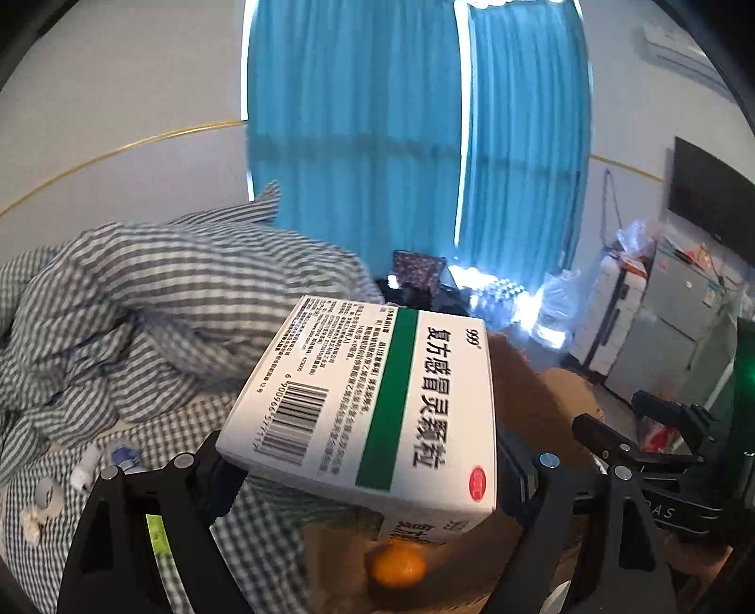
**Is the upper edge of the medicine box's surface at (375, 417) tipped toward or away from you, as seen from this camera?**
Away

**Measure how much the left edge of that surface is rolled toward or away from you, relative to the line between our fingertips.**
Away by 1°

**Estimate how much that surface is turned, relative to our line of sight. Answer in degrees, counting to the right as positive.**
1

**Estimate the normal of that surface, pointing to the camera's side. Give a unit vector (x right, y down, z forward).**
x=0.02, y=-0.75, z=-0.66

